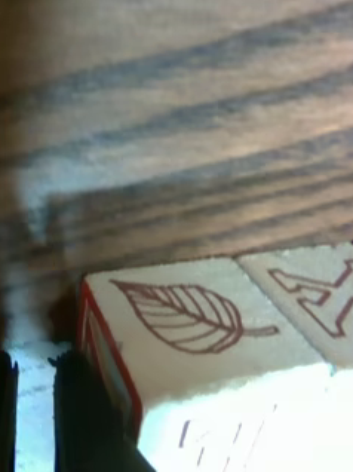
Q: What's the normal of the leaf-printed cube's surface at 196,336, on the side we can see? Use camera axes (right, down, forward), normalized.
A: [0.19, -0.79, -0.58]
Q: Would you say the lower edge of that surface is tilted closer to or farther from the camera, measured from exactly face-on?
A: Closer
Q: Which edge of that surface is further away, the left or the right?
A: Right
